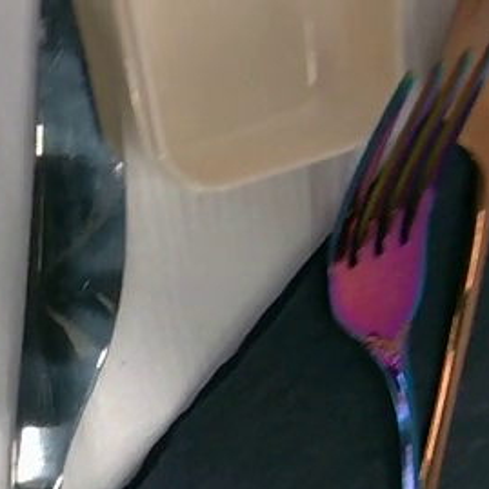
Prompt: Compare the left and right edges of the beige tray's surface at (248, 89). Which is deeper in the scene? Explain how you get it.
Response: Normal (right, down, forward): x=0.40, y=0.19, z=-0.90
Result: right

